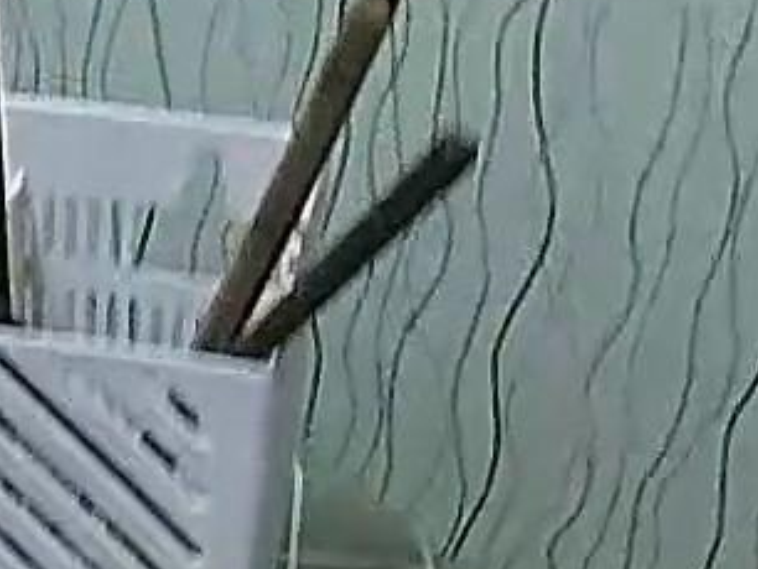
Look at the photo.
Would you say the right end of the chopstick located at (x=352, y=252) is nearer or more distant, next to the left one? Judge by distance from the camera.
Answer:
nearer
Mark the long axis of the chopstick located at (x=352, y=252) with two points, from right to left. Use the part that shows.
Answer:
(x=468, y=138) and (x=235, y=365)
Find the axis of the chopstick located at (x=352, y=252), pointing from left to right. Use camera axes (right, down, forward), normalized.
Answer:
x=0.49, y=-0.44, z=-0.75
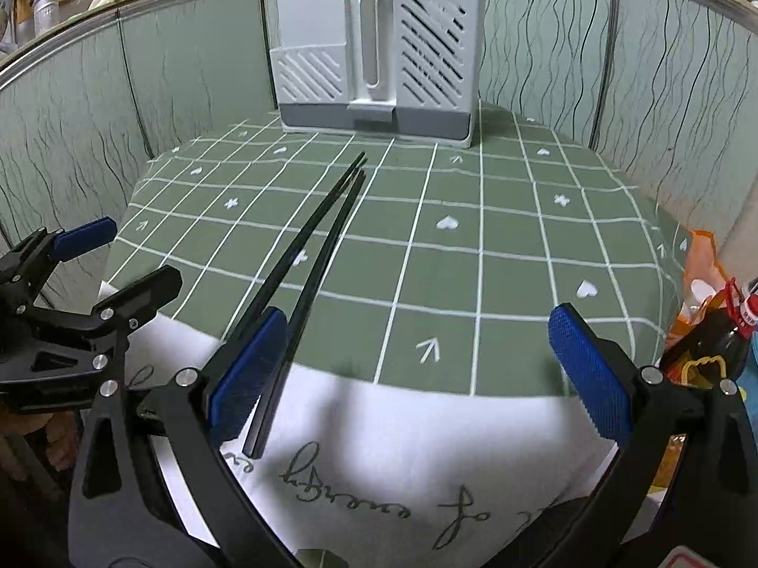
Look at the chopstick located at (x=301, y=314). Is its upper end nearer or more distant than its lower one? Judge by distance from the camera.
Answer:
more distant
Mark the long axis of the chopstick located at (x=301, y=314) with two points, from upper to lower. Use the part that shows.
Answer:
(x=363, y=170) and (x=253, y=458)
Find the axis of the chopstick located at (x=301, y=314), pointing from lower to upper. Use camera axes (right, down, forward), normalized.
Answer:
x=0.19, y=-0.78, z=0.60
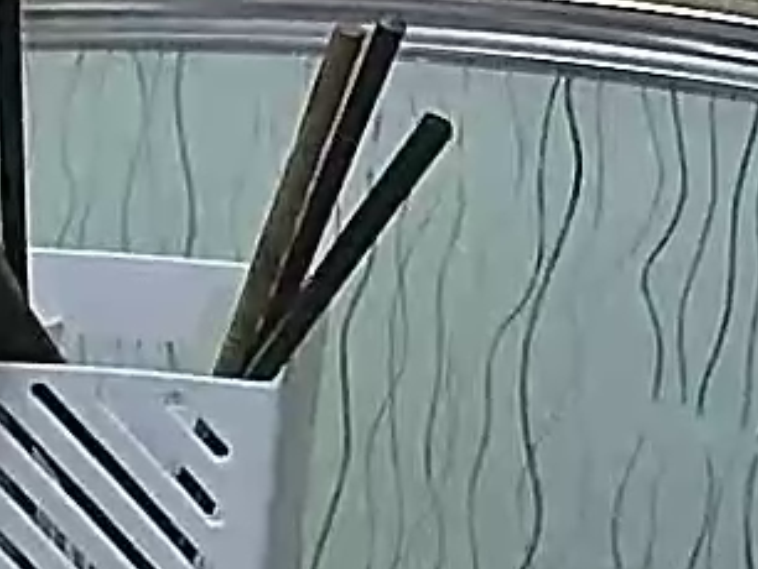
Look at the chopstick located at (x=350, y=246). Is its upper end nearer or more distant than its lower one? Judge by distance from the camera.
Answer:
nearer
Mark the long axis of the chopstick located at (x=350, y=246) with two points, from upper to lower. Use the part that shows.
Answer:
(x=445, y=116) and (x=255, y=379)
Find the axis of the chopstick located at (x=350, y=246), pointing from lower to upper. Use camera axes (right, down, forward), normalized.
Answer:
x=0.50, y=-0.68, z=-0.53
